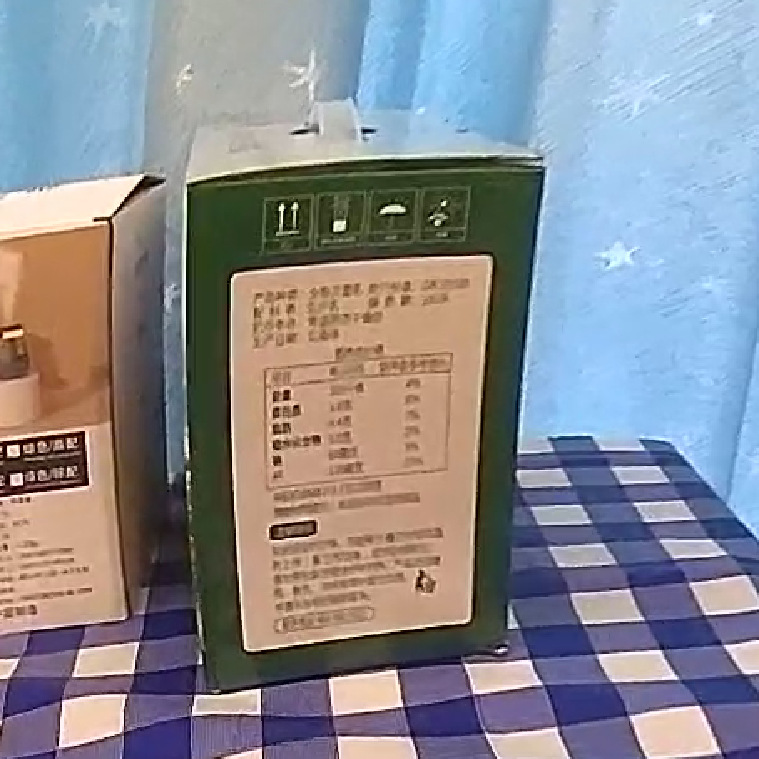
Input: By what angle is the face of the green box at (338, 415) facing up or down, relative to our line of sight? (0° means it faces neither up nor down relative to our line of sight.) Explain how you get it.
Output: Normal (right, down, forward): [0.13, 0.27, -0.95]
Result: 17 deg down
